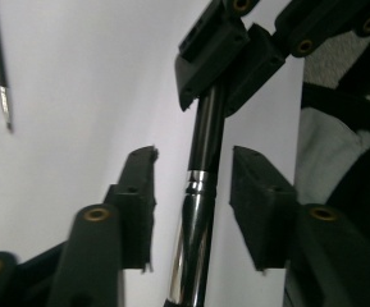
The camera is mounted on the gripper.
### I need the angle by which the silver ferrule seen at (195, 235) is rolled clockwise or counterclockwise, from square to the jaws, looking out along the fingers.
clockwise by 9°

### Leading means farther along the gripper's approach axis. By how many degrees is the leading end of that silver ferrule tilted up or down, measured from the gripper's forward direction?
up by 64°

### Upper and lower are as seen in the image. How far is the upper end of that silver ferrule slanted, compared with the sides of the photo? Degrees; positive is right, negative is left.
8

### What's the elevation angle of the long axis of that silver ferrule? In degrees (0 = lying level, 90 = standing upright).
6°

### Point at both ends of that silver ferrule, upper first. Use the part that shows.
(203, 171) and (186, 306)

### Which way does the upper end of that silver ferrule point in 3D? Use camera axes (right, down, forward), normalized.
(0.14, -0.98, 0.16)

